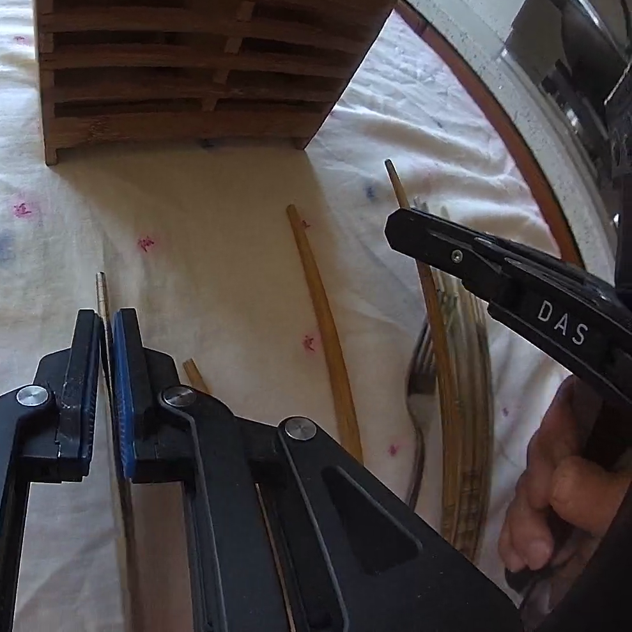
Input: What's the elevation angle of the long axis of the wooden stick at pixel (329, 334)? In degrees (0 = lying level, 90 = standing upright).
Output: 0 deg
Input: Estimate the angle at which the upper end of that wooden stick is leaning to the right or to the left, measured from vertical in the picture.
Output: left by 14 deg
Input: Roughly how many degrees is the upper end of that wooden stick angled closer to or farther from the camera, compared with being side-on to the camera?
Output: farther by 8 deg
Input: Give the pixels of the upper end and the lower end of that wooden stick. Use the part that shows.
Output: (289, 204) and (352, 467)
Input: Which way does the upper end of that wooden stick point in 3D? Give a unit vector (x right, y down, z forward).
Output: (-0.28, -0.94, 0.18)
